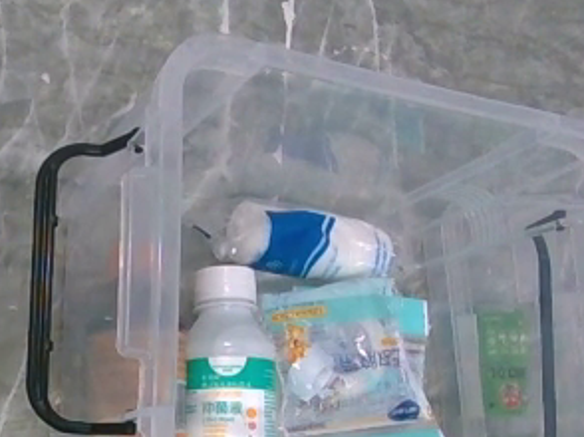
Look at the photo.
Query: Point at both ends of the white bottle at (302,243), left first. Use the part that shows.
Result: (215,233) and (394,254)
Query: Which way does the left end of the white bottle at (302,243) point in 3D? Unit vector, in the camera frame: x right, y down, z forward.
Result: (-0.83, -0.13, -0.54)
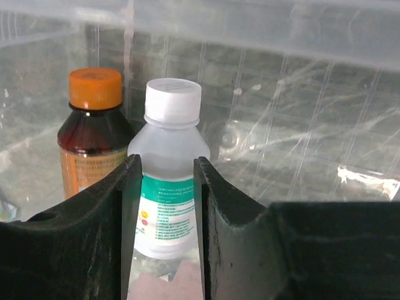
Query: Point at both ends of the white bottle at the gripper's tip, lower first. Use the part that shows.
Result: (165,259) and (172,78)
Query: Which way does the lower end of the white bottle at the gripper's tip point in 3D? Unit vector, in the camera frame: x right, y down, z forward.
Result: (-0.06, 0.95, 0.29)
